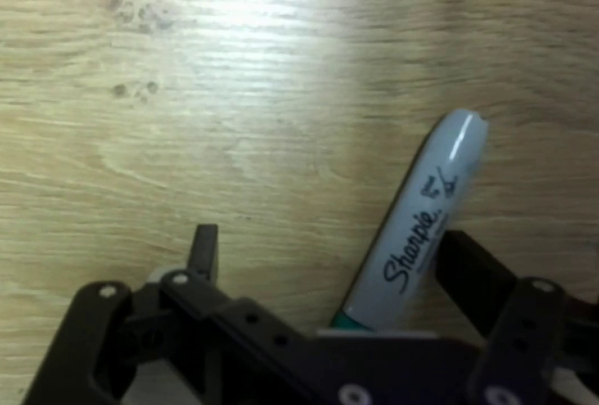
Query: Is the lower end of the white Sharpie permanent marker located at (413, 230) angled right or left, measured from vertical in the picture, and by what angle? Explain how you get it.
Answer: Ends: lower (359, 341); upper (470, 111)
Result: Left by 26 degrees
